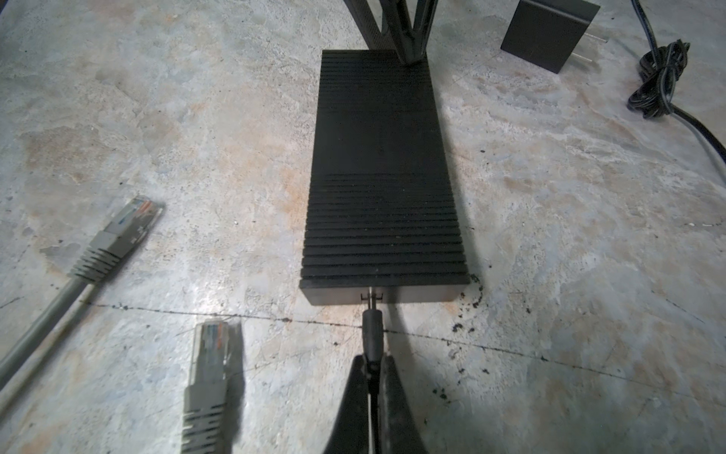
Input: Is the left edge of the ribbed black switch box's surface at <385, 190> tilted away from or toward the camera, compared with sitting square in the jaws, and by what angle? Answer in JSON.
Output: {"direction": "none", "degrees": 0}
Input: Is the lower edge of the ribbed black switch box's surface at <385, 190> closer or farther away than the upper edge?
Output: closer
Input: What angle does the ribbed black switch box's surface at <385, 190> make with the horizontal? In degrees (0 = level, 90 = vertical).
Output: 0 degrees
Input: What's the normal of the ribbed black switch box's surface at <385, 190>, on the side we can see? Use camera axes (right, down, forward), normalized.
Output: [-0.02, -0.45, -0.89]
